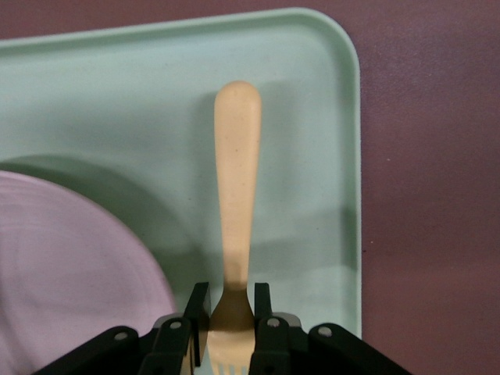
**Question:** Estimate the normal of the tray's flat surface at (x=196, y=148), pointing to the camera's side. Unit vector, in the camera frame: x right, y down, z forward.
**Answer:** [0.01, 0.27, -0.96]

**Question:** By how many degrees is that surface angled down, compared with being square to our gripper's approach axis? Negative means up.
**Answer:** 10

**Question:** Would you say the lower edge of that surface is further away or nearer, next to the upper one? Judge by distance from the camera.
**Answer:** Further away.

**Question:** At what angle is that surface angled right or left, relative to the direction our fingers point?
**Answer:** 0°.

